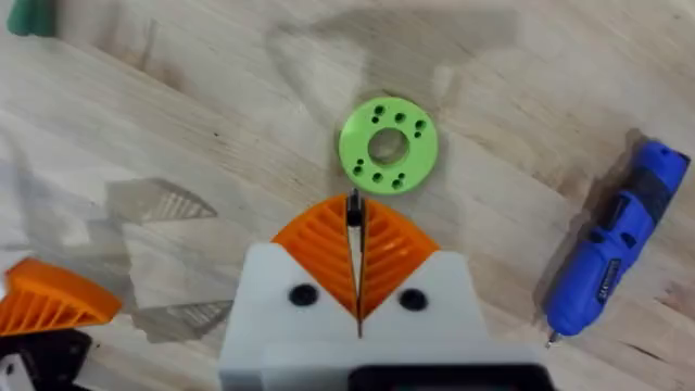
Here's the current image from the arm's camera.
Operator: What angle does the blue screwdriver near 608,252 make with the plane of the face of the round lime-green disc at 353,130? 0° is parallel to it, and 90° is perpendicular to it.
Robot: 3°
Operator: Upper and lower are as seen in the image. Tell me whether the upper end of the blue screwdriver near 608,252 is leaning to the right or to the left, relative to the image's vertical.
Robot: Right
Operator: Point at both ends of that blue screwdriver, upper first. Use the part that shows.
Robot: 676,147 and 546,347
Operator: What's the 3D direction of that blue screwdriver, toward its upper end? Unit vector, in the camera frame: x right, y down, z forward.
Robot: x=0.40, y=-0.88, z=-0.24
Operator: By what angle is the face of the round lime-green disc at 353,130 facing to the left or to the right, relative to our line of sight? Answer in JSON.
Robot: {"direction": "right", "degrees": 1}
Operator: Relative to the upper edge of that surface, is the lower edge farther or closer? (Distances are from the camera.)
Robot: Farther
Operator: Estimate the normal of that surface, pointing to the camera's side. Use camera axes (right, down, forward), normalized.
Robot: x=0.00, y=0.32, z=-0.95
